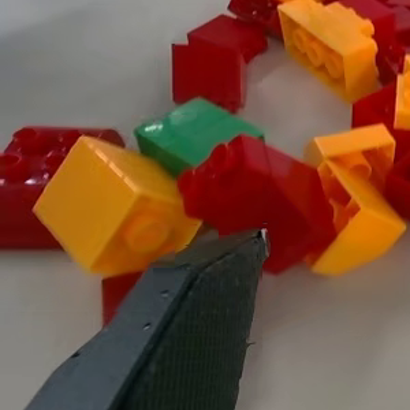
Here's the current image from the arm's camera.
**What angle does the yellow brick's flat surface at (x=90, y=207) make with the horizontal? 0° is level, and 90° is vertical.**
41°

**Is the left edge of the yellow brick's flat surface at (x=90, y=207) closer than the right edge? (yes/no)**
no

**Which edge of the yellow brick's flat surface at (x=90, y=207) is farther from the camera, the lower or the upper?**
upper

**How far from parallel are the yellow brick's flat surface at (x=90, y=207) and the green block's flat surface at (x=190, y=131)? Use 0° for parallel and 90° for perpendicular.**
44°

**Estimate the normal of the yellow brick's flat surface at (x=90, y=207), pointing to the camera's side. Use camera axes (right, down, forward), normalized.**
x=-0.64, y=-0.20, z=-0.75

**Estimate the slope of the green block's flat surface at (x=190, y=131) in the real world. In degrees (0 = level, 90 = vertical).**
4°

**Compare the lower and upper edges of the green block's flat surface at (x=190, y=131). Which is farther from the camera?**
upper

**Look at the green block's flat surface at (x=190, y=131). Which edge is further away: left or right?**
left

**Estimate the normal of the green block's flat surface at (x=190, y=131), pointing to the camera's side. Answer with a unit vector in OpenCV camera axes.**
x=-0.11, y=-0.74, z=-0.67

